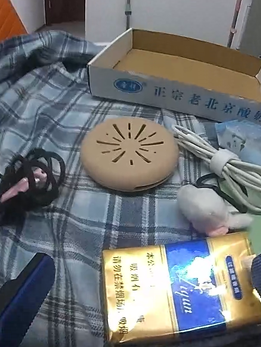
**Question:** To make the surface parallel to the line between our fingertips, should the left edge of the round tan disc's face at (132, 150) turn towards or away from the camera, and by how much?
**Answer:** turn it away from the camera by 7°

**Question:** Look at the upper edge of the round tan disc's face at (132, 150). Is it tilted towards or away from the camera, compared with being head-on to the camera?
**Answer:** away

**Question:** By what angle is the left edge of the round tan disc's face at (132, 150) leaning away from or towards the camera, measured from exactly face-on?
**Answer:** towards by 6°

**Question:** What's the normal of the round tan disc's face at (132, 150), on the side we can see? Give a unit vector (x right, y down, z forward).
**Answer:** (0.06, -0.66, -0.75)

